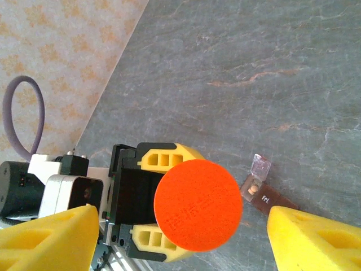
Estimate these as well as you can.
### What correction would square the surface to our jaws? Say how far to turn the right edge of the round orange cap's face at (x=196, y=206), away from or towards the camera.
0°

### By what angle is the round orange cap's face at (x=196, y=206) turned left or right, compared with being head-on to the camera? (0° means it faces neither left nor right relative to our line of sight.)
4° right

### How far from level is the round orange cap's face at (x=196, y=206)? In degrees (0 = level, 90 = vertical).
35°

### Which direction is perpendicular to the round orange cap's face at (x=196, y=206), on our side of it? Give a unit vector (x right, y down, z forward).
x=-0.01, y=-0.30, z=-0.95

